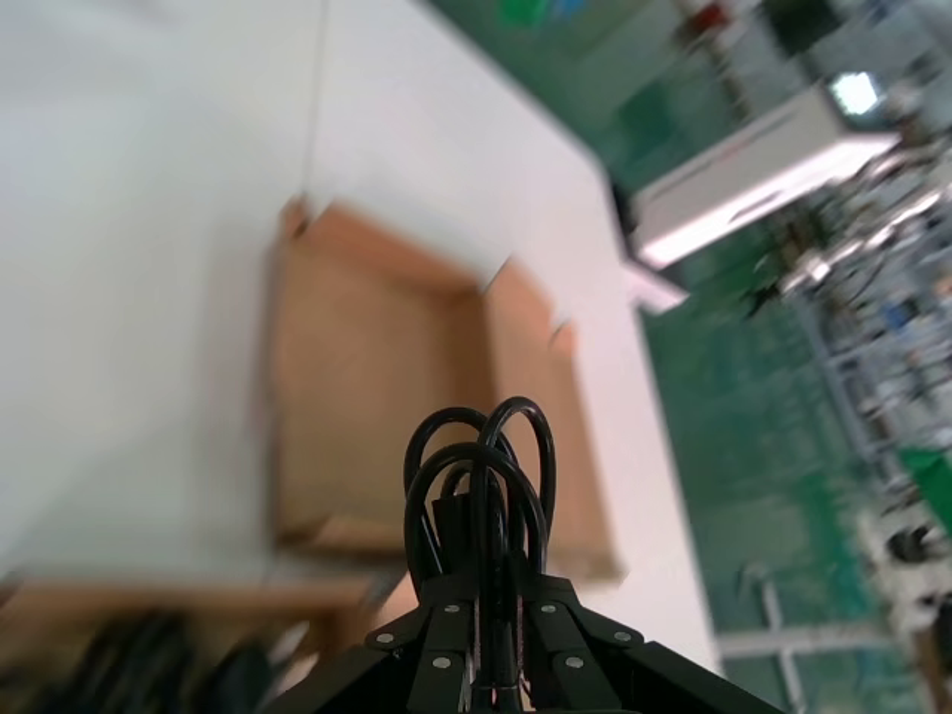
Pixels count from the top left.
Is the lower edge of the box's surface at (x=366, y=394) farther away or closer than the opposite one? Closer
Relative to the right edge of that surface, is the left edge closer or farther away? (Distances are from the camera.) Closer
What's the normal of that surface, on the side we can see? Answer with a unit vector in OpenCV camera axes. [0.69, -0.37, -0.62]
